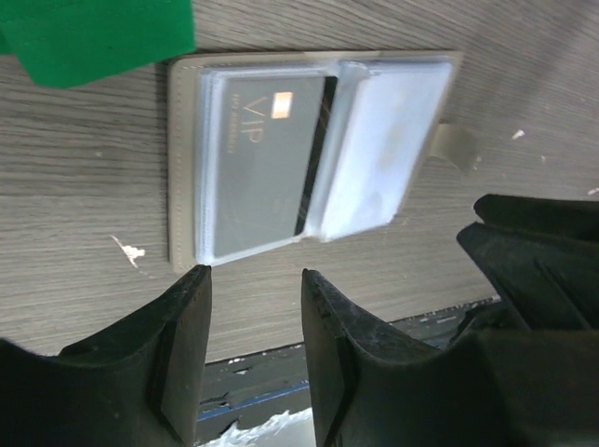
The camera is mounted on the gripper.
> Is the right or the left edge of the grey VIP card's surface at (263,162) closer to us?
The left edge
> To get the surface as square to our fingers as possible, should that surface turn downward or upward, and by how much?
Turn it downward by 10 degrees
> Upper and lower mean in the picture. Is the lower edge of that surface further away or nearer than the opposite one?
Further away
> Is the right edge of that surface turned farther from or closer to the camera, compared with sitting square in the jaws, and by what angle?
Farther from the camera by 28 degrees
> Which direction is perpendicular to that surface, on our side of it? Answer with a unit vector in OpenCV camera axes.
(0.54, 0.56, -0.63)
